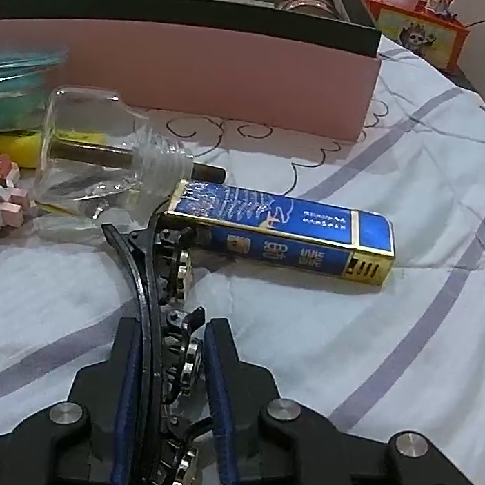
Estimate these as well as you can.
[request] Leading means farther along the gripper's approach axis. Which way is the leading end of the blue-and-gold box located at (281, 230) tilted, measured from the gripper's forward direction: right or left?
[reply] left
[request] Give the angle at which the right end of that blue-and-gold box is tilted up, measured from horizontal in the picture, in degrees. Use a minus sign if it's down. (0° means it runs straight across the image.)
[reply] -14
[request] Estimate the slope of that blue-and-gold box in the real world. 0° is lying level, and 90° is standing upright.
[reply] 1°
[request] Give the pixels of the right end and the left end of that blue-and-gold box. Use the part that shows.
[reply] (394, 258) and (168, 203)
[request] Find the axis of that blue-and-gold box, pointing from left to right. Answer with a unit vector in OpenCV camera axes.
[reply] [0.97, 0.24, -0.06]
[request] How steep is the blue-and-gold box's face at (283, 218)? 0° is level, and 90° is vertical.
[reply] 3°
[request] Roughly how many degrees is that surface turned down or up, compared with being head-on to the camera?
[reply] up by 44°
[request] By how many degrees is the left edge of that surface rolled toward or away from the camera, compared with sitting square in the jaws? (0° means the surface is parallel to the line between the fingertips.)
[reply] away by 2°
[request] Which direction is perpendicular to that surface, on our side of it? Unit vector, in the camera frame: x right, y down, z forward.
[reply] [0.09, -0.65, -0.76]
